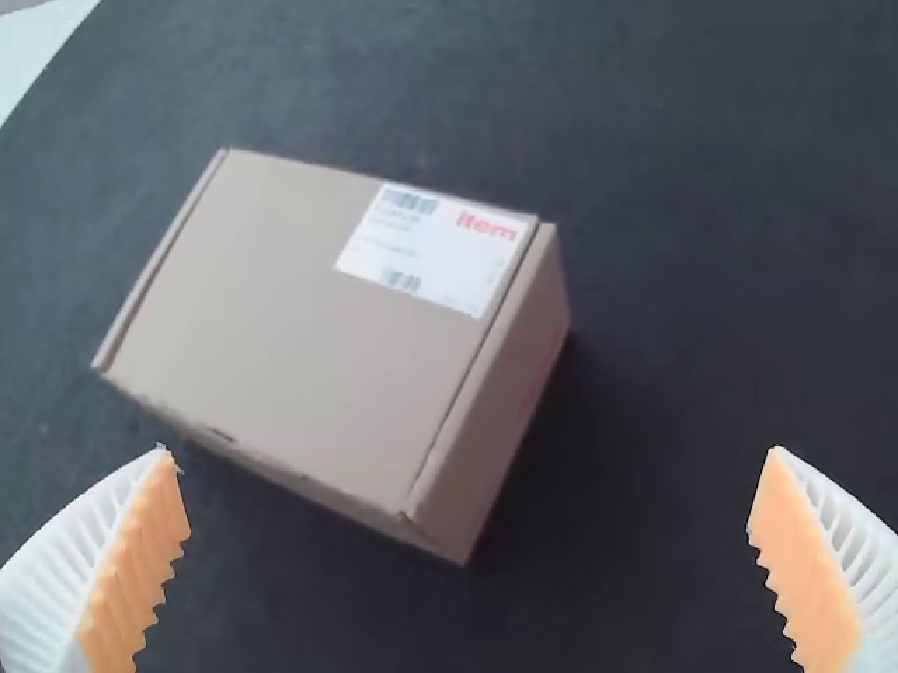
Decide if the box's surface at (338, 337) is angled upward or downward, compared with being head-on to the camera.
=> Upward
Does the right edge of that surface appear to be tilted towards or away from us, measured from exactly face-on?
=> Towards us
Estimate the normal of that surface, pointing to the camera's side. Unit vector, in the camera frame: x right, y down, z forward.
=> (-0.22, -0.46, -0.86)
